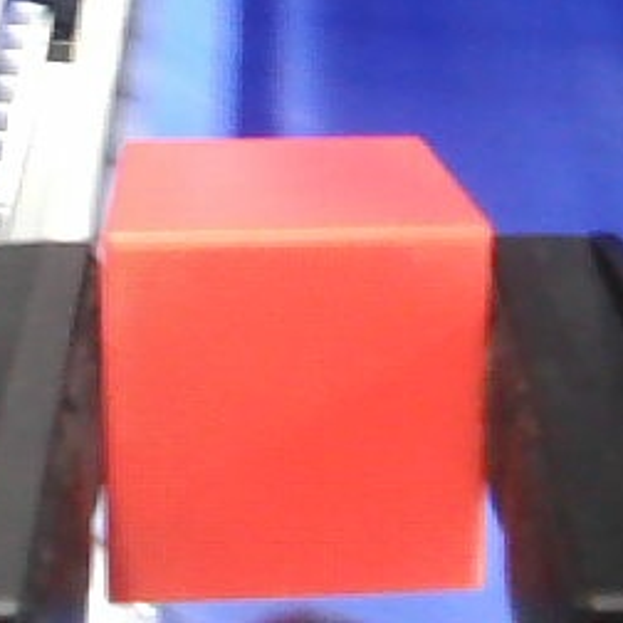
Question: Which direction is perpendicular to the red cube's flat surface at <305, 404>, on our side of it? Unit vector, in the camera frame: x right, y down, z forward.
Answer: x=0.10, y=0.49, z=-0.86

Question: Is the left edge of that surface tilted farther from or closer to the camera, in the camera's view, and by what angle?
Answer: 7° closer

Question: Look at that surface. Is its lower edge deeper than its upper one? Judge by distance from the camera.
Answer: Yes

